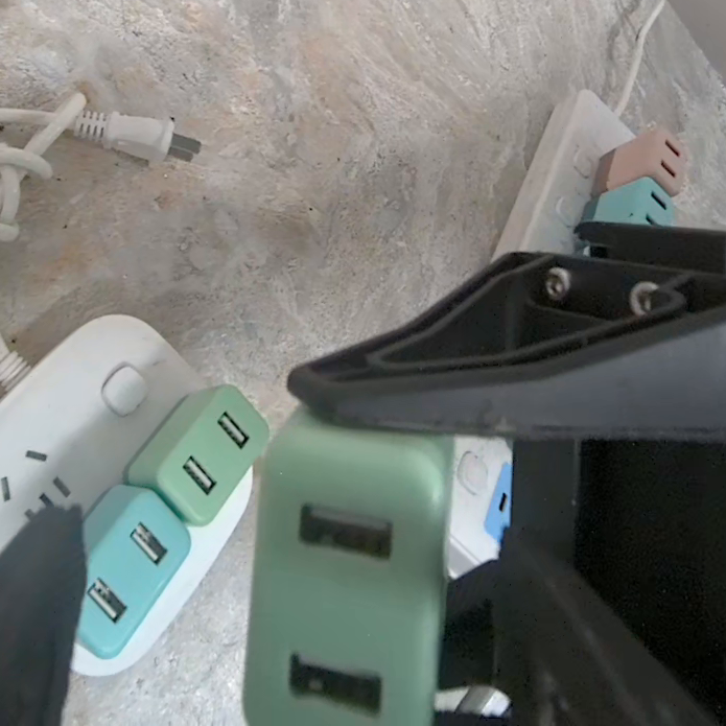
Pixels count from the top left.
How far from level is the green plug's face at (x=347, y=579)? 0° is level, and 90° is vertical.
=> 43°
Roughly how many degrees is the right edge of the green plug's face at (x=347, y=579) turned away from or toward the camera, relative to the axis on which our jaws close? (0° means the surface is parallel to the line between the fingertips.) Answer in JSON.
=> {"direction": "toward", "degrees": 14}
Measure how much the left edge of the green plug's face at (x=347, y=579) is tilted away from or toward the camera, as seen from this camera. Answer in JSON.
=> {"direction": "away", "degrees": 9}
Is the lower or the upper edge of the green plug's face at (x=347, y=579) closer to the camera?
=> upper
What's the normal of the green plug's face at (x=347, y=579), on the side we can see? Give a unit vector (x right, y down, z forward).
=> [-0.12, 0.16, -0.98]
